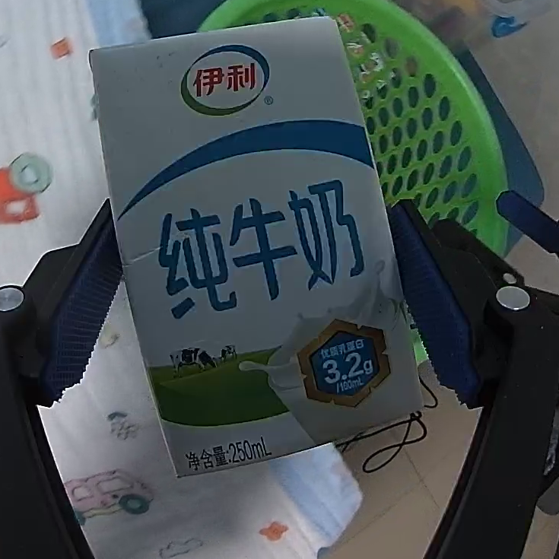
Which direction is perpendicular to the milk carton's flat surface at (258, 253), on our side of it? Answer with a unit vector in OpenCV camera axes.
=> x=0.19, y=0.10, z=-0.98
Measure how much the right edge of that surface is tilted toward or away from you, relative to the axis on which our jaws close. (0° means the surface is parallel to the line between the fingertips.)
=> 7 degrees away from me
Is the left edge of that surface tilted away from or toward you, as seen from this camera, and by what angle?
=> 9 degrees toward me
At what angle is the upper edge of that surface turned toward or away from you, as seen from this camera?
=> 3 degrees toward me
